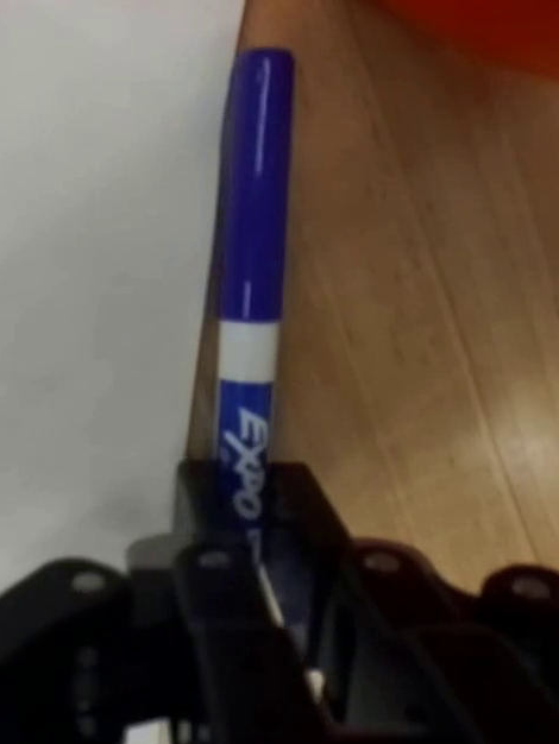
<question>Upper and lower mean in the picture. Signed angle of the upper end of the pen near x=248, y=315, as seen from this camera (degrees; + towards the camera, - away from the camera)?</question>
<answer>1</answer>
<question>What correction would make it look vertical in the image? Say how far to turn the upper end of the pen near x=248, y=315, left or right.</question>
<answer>Turn it left by 2 degrees.</answer>
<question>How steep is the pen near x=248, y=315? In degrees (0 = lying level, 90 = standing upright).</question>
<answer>4 degrees.</answer>
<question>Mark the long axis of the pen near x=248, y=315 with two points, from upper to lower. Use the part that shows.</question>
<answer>x=258, y=49 and x=239, y=561</answer>
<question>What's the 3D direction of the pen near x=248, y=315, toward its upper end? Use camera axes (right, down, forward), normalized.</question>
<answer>(0.03, -1.00, -0.08)</answer>
